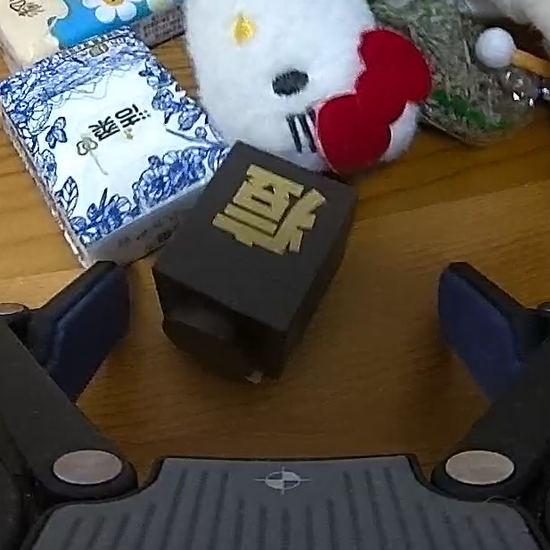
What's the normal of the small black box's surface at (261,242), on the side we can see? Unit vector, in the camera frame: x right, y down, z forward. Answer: x=0.05, y=-0.44, z=-0.90
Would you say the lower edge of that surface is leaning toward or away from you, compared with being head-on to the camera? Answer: Toward me
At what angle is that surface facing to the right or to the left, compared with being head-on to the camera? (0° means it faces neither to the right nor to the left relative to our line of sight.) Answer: To the right by 2°
